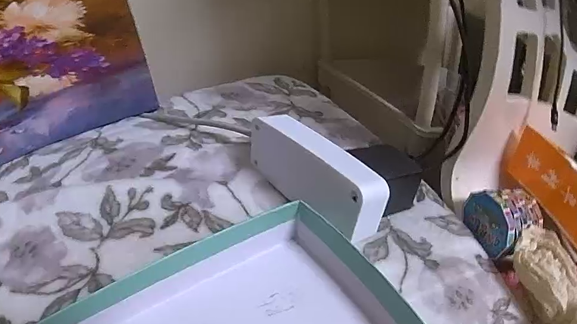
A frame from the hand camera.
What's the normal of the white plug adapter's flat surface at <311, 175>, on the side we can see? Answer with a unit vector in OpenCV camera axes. [-0.77, 0.17, -0.61]
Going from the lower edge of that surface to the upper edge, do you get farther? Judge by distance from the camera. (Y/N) N
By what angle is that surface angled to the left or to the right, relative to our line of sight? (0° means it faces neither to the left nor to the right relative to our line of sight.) 49 degrees left
